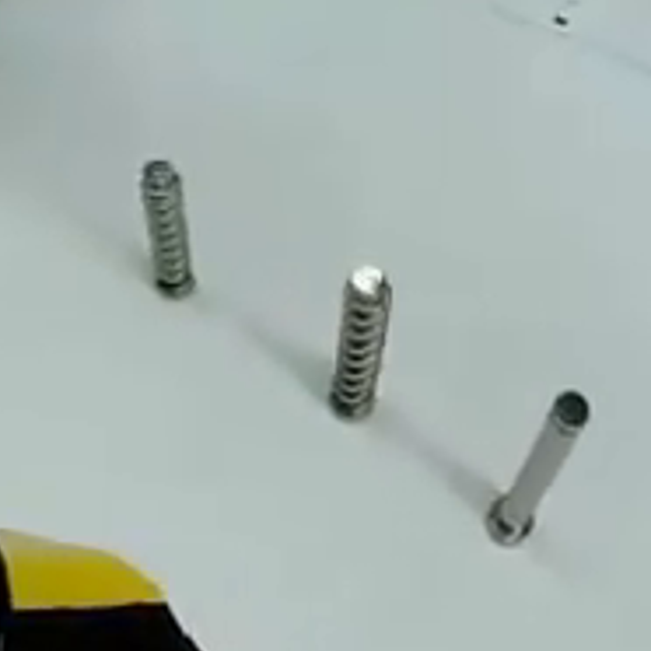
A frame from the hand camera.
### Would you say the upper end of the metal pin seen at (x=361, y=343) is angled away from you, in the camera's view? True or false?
false

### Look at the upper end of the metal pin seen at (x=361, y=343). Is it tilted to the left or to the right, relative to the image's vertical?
right

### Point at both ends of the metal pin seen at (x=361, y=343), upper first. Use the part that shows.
(x=371, y=267) and (x=348, y=418)

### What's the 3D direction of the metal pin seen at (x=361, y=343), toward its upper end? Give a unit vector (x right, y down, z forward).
[0.05, -0.67, -0.74]

